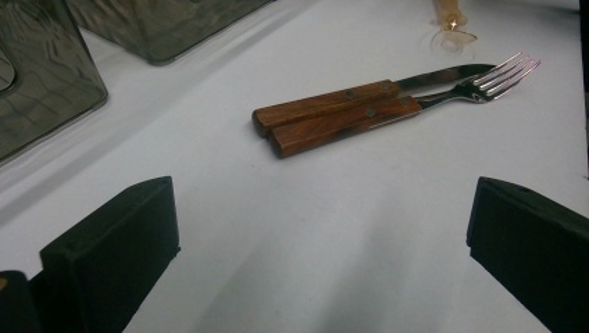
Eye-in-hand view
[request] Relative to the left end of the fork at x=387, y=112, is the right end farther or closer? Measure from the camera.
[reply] Farther
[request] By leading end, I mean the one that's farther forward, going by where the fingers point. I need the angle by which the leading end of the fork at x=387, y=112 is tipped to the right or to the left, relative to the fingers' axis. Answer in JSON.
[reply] {"direction": "right", "degrees": 64}
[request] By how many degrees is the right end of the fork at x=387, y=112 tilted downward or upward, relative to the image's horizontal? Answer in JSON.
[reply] {"direction": "up", "degrees": 15}
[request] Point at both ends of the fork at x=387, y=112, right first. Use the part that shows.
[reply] x=541, y=71 and x=270, y=144
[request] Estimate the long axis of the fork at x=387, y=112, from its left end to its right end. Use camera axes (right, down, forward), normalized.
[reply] (0.89, -0.27, 0.36)
